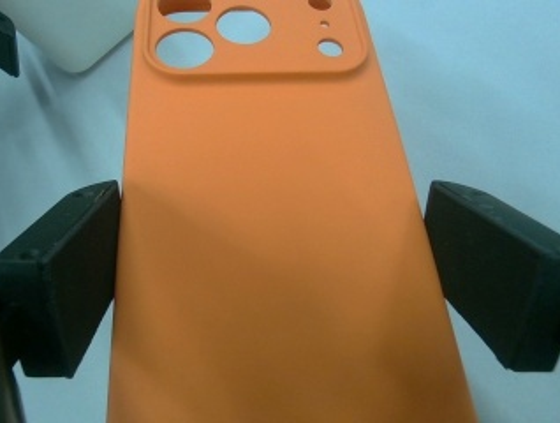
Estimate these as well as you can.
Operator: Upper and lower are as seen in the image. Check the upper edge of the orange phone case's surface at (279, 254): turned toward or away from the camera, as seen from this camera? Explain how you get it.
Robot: Normal (right, down, forward): x=0.12, y=-0.36, z=-0.92
Result: Away
